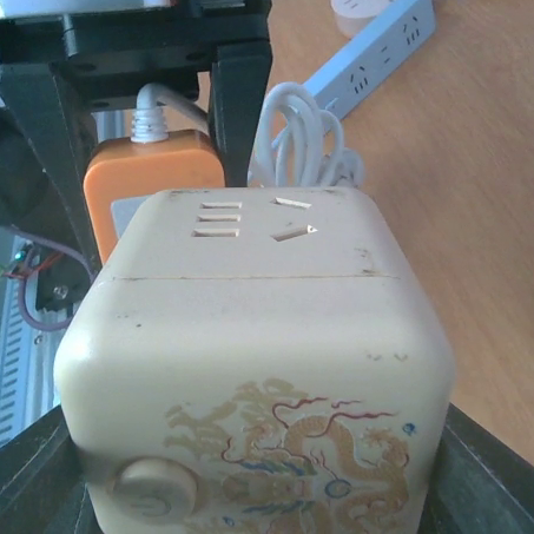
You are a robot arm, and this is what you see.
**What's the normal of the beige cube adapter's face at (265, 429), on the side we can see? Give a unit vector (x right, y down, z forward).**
(0.01, 0.46, -0.89)

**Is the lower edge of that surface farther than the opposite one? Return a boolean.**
true

